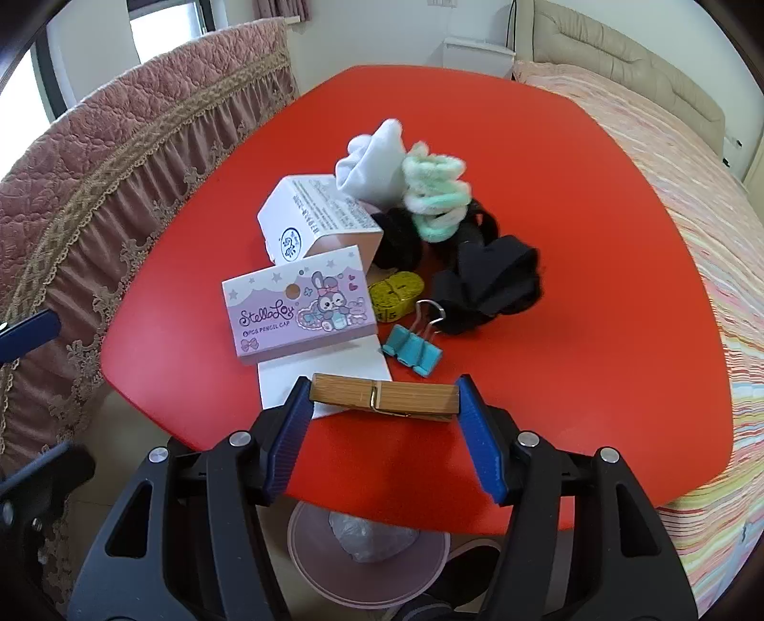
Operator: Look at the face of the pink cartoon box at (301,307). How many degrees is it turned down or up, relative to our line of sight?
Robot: down by 1 degree
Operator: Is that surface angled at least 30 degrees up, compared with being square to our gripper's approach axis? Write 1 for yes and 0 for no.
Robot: 0
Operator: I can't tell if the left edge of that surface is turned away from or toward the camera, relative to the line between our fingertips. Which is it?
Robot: toward
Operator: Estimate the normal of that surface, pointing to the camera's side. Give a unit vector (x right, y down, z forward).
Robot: (0.15, 0.02, -0.99)
